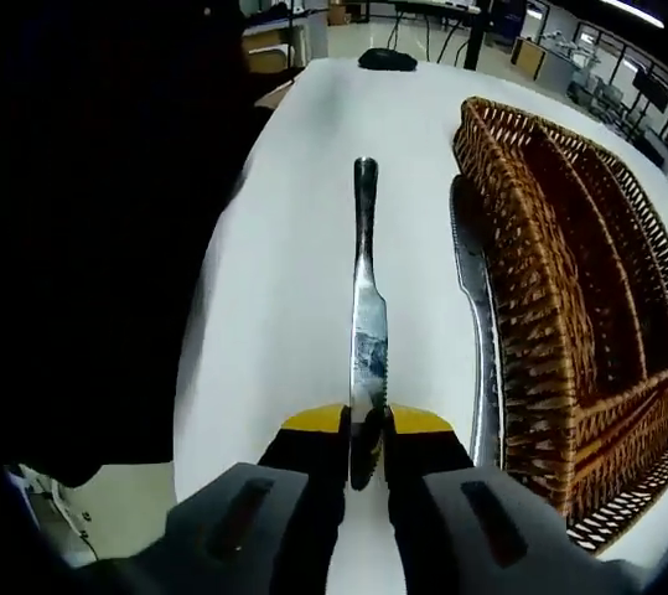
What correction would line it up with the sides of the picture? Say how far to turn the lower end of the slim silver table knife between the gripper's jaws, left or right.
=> turn it left by 1 degree
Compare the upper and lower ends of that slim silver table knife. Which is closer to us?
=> lower
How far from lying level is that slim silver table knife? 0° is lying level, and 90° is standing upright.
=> 2 degrees
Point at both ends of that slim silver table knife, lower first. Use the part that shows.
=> 369,490 and 363,158
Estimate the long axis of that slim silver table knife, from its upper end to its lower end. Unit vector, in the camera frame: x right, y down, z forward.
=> x=-0.04, y=0.91, z=-0.42
